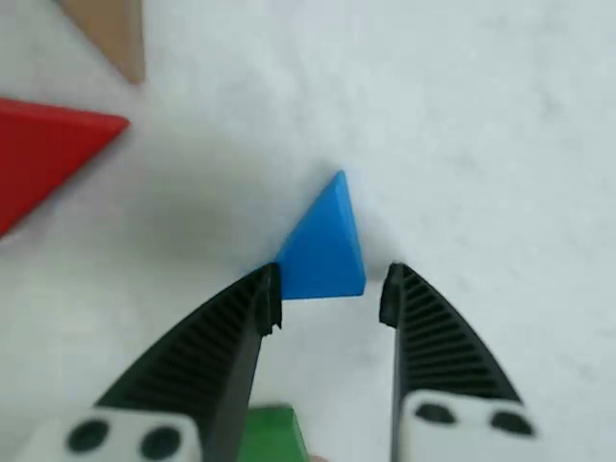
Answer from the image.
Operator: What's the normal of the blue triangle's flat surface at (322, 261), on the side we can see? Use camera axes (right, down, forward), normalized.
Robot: (-0.15, 0.55, -0.82)
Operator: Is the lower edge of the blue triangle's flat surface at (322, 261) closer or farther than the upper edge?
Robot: farther
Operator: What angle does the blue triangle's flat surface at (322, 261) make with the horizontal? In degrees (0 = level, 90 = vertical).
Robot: 5 degrees
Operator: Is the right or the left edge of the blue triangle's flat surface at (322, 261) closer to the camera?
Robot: the right edge
